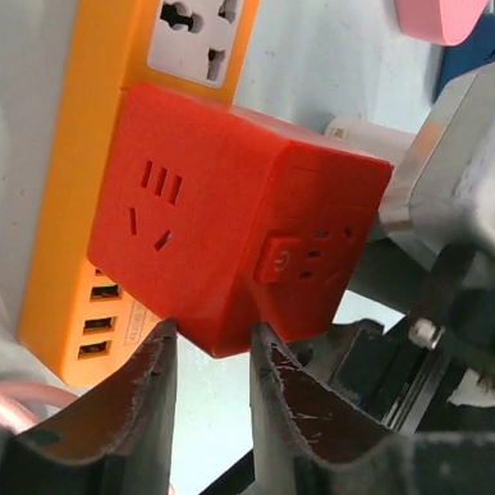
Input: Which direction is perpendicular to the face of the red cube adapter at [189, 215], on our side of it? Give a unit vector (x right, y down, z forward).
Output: (-0.59, 0.04, -0.81)
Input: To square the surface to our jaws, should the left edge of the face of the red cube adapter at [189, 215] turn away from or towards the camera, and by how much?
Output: turn it towards the camera by 38 degrees
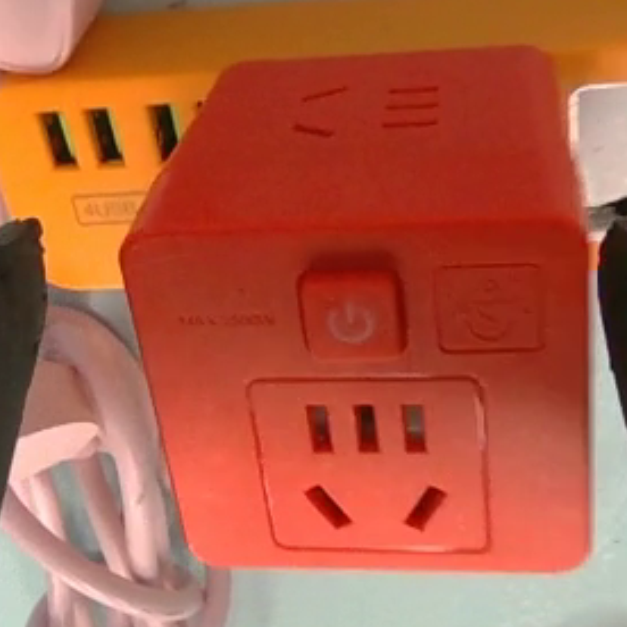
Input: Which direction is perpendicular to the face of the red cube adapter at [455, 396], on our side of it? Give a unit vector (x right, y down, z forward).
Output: (-0.14, 0.55, -0.82)
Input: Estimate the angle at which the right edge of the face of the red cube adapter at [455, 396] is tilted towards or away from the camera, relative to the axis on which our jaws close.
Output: towards the camera by 7 degrees
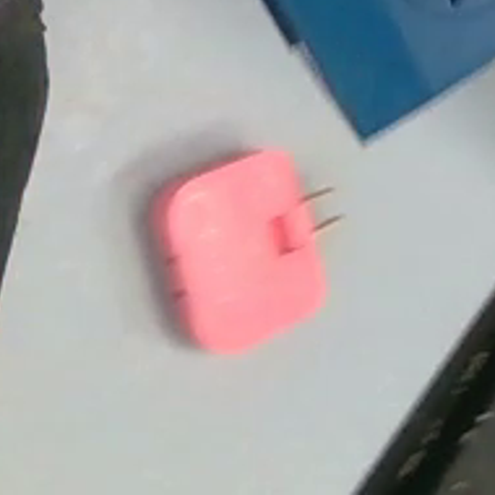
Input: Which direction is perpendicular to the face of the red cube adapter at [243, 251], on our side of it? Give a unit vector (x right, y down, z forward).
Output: (0.50, 0.06, -0.86)
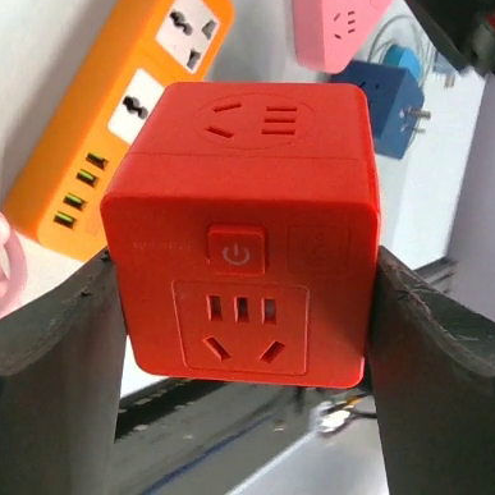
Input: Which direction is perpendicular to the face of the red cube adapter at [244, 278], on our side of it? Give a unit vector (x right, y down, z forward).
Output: (-0.11, 0.61, -0.78)
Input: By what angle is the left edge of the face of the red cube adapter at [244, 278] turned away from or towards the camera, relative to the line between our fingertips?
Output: away from the camera by 5 degrees
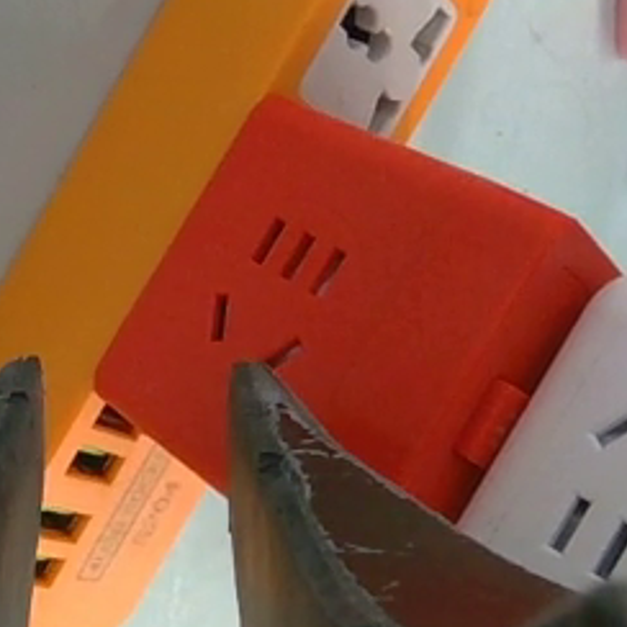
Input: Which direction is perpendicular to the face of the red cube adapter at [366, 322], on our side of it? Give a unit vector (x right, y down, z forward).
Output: (-0.43, -0.25, -0.87)
